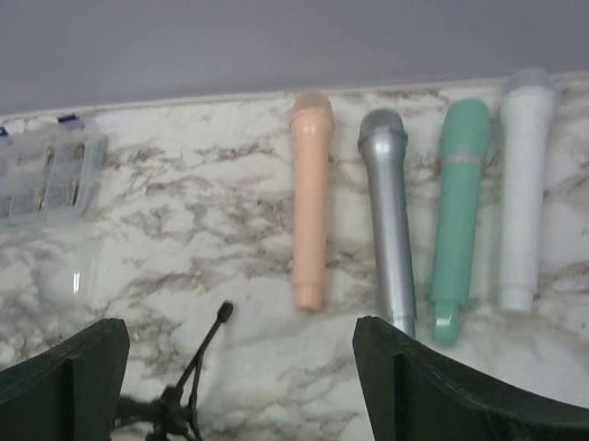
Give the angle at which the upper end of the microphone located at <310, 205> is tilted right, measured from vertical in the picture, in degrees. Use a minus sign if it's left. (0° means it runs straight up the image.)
0
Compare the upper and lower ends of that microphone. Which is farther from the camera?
upper
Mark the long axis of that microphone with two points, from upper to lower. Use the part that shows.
<311, 93> and <309, 310>
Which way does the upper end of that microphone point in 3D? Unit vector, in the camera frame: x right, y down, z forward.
[0.01, -0.93, 0.38]
